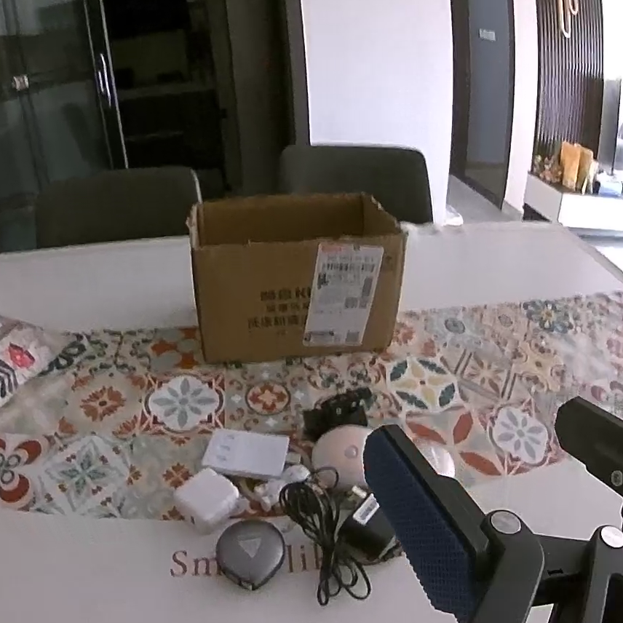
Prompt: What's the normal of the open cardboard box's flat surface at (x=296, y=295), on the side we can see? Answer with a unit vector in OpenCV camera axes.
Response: (0.13, 0.55, -0.83)

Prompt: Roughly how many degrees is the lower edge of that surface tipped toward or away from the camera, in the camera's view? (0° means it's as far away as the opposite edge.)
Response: away by 31°

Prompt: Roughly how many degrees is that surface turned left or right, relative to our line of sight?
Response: right by 7°

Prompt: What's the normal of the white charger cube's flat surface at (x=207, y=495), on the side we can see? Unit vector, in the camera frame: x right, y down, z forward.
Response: (0.05, -0.82, -0.57)

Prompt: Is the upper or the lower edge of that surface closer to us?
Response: lower

